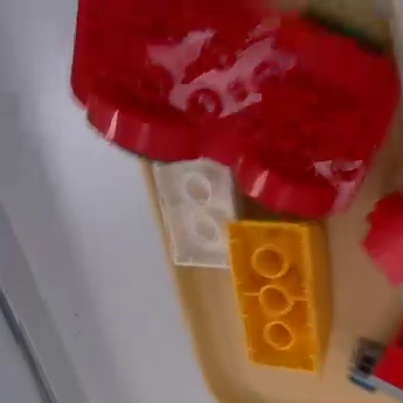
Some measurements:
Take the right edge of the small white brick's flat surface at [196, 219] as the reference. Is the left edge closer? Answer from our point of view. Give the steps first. Normal (right, down, forward): [-0.56, 0.26, -0.79]
Result: No
